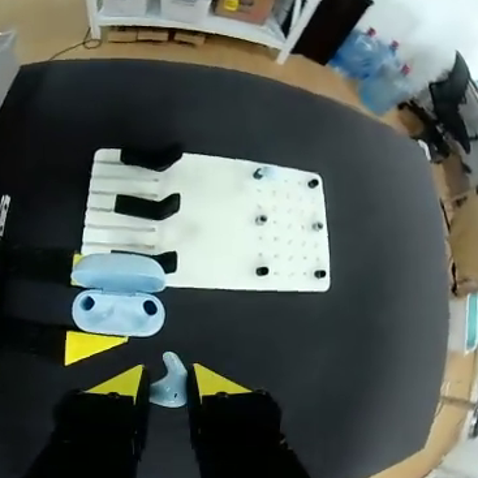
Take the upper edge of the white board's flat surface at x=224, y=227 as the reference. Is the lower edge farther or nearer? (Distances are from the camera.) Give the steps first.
Normal (right, down, forward): [0.31, -0.22, -0.92]
Result: Nearer
